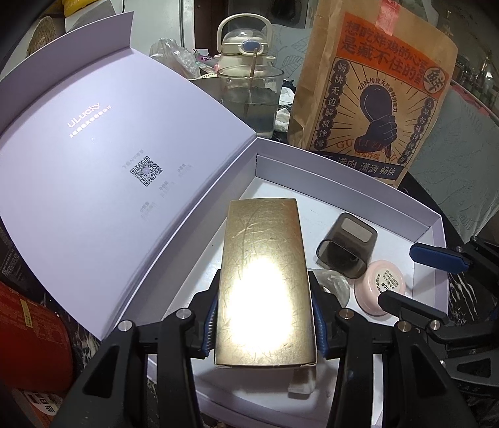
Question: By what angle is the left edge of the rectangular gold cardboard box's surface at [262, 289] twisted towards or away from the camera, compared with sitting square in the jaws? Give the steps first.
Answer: Normal (right, down, forward): x=-0.07, y=-0.61, z=-0.79
Line between the fingertips: x=1.00, y=0.01, z=-0.05
Result: away by 2 degrees

